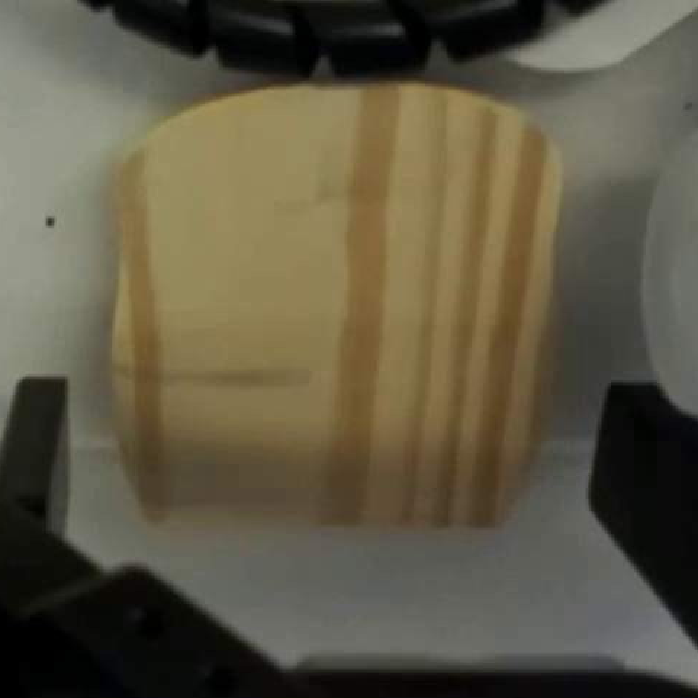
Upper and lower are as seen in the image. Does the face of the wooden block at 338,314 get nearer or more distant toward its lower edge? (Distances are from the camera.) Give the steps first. Normal (right, down, forward): (0.12, 0.44, -0.89)
Result: more distant
